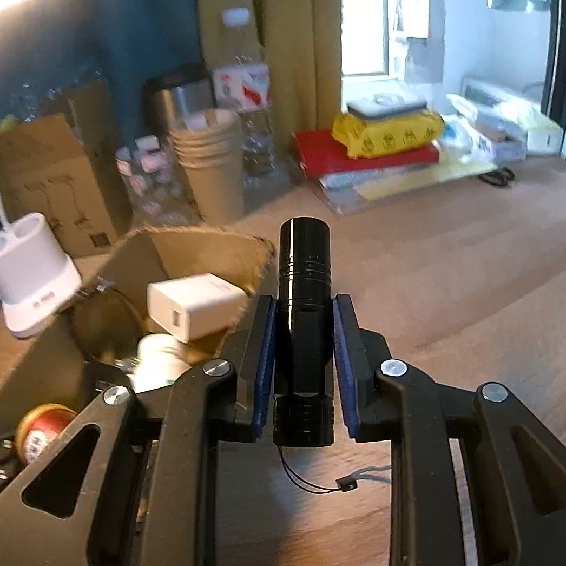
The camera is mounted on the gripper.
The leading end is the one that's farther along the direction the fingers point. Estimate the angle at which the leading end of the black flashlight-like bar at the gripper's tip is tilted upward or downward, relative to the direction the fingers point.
39 degrees upward
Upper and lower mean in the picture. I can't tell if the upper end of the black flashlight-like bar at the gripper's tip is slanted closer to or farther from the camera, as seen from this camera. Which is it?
farther from the camera
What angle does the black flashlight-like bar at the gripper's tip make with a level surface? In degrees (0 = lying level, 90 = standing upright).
19 degrees
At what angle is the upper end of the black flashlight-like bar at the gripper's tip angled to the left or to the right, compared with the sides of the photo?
1 degree to the right
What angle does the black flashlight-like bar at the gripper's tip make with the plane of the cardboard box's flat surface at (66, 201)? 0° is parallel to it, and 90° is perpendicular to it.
65 degrees
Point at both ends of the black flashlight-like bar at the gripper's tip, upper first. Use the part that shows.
(306, 217) and (303, 447)
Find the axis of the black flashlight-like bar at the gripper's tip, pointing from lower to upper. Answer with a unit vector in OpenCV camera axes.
(0.04, -0.91, 0.41)
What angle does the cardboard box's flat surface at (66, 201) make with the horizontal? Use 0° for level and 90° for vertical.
90 degrees
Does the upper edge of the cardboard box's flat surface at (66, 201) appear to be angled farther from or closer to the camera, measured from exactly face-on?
closer to the camera
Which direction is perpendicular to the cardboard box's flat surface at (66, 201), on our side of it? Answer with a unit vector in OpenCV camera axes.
(0.20, 0.69, -0.70)
